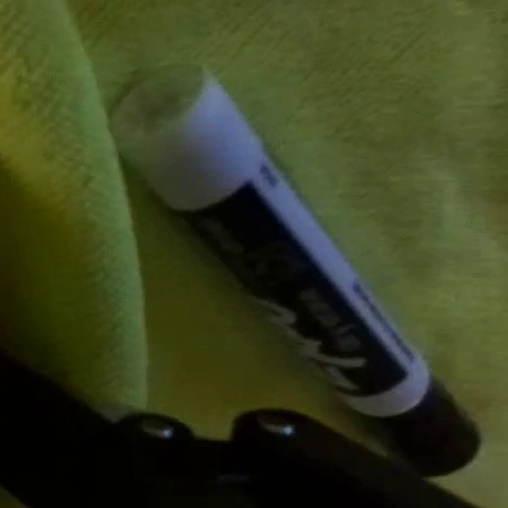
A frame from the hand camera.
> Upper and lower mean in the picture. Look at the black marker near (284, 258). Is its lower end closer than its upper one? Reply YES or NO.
NO
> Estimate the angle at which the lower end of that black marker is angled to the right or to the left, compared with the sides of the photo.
39° to the right
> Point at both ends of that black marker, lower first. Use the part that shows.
(454, 471) and (139, 76)
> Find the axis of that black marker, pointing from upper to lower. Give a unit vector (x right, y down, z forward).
(0.44, 0.61, 0.66)
